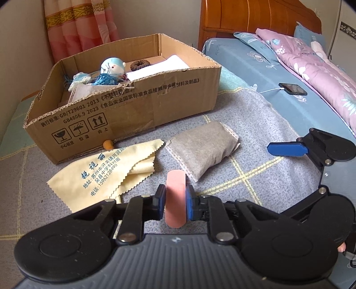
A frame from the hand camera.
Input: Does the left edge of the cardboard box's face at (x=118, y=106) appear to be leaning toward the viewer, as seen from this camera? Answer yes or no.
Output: Yes
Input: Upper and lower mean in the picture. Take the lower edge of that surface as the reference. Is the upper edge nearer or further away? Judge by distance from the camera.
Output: Nearer
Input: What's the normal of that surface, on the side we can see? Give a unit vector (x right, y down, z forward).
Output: x=0.43, y=0.70, z=-0.57
